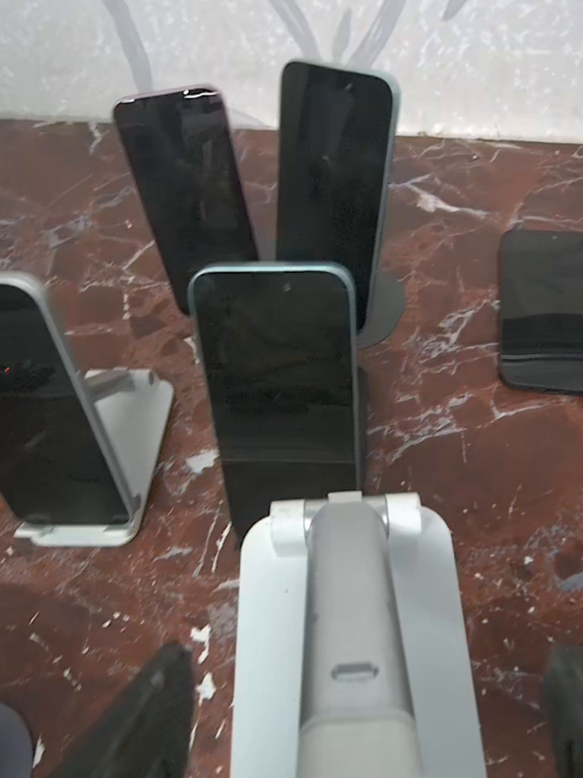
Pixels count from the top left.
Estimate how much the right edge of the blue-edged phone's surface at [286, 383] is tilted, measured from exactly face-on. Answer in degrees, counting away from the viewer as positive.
-11
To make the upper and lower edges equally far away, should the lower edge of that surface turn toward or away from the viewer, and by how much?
Turn it 30 degrees toward the viewer
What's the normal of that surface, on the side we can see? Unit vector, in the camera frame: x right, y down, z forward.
x=-0.16, y=0.50, z=-0.85
